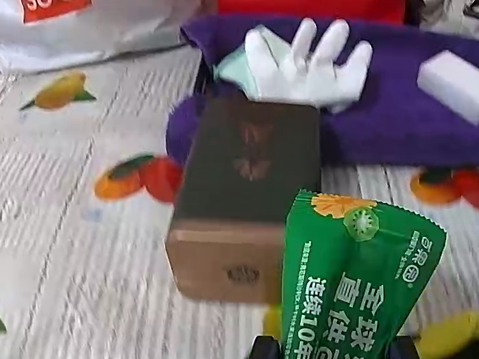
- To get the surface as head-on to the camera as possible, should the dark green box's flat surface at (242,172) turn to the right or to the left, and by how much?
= Turn it right by 3 deg
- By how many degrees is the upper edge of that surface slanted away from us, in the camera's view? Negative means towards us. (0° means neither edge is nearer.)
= 47
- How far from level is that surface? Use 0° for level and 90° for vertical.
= 1 deg
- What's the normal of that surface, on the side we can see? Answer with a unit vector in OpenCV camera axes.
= [-0.05, -0.71, -0.70]
